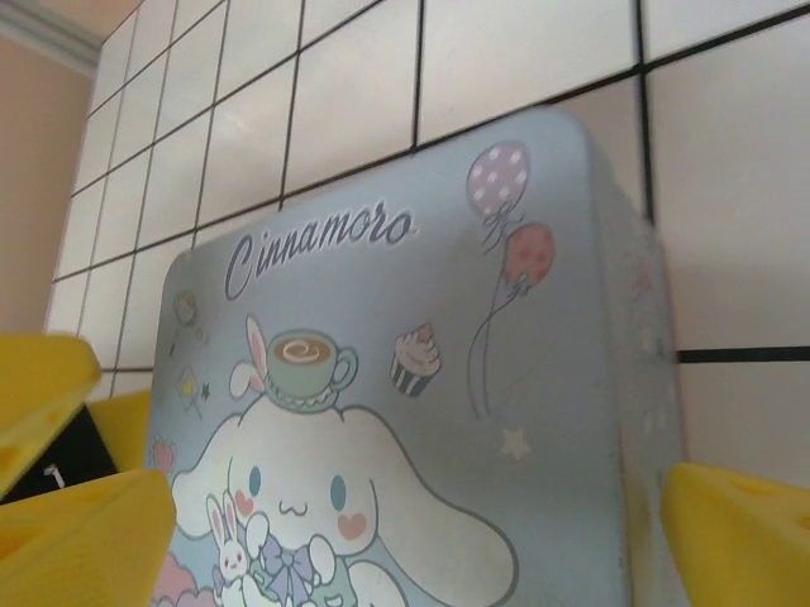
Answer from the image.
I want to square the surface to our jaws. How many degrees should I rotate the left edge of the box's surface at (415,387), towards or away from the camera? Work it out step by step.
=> Normal (right, down, forward): [-0.63, -0.18, -0.76]
Line between the fingertips: [1.00, -0.02, -0.01]
Result: Turn it 38° towards the camera.
